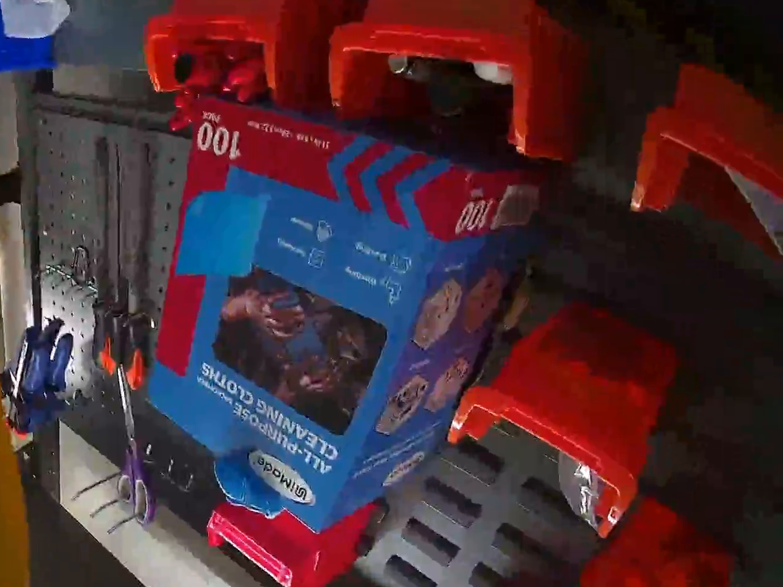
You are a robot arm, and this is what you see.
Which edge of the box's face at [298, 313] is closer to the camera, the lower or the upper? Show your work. Normal (right, down, forward): [-0.47, 0.15, -0.87]
Result: upper
